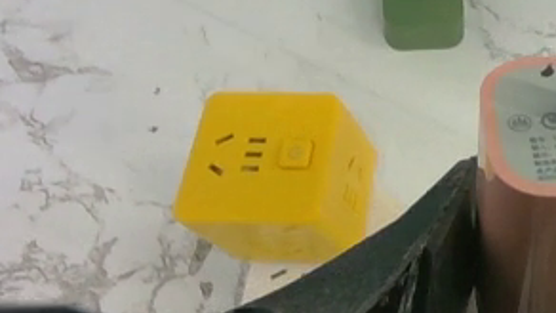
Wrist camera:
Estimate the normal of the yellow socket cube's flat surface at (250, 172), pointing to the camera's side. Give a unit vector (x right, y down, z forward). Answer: (-0.36, -0.41, -0.84)
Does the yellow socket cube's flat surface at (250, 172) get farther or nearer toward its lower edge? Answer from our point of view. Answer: Nearer.
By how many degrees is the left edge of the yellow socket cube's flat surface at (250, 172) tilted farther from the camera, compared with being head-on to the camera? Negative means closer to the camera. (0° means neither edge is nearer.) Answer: 25
